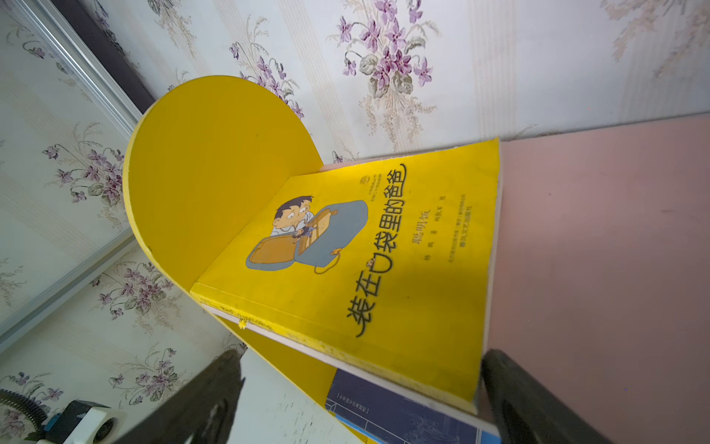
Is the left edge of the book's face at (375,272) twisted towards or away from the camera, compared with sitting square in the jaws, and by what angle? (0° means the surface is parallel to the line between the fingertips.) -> Away by 23°.
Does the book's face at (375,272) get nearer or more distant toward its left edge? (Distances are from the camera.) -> More distant.
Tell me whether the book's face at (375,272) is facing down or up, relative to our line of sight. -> Up.
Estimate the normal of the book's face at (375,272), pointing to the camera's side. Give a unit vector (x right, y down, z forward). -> x=-0.40, y=-0.68, z=-0.61
